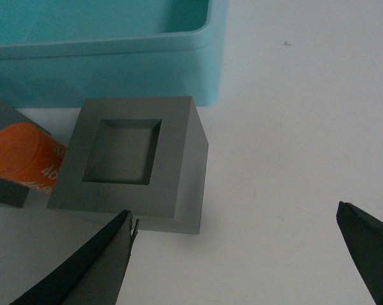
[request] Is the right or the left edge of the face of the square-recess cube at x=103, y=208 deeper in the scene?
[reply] left
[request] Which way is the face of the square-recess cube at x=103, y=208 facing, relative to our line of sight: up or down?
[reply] up
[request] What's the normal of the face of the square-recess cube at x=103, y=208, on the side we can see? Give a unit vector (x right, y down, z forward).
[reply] [-0.19, -0.43, -0.88]
